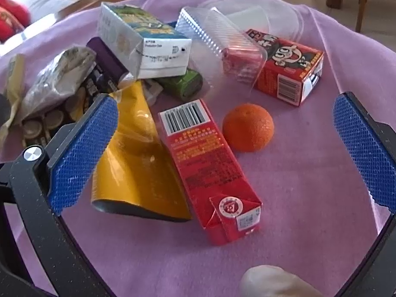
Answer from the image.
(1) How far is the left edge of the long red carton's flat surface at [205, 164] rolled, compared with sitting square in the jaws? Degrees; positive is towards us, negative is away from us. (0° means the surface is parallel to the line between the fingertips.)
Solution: -4
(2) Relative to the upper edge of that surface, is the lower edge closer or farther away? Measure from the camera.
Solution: Closer.
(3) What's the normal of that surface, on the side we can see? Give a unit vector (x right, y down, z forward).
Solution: x=-0.13, y=-0.52, z=-0.85
